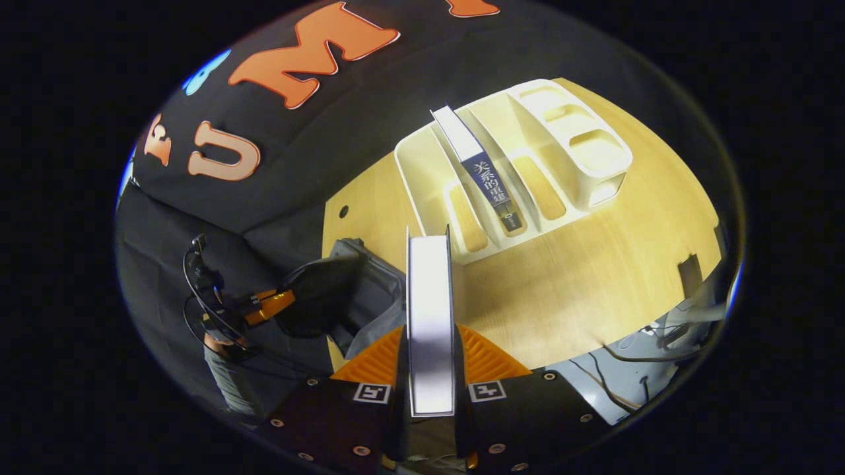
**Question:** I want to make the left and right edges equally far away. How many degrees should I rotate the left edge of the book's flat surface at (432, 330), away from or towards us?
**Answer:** 0°

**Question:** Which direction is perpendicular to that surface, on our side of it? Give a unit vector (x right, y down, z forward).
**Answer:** [-0.04, -0.47, -0.88]

